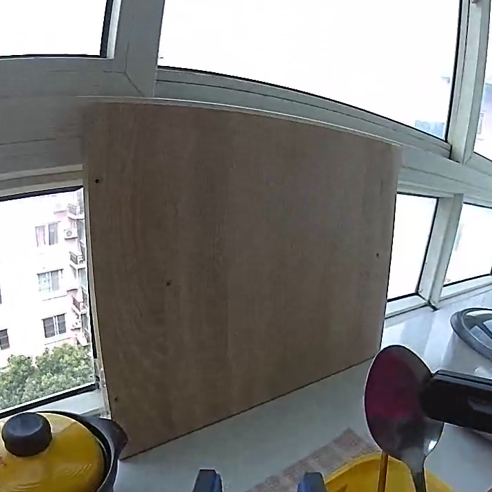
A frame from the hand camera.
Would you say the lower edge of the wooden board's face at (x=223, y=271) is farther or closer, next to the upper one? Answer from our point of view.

farther

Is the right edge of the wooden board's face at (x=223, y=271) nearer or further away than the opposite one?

further away

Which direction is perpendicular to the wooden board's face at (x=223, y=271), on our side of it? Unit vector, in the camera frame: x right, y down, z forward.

(0.64, 0.12, -0.76)

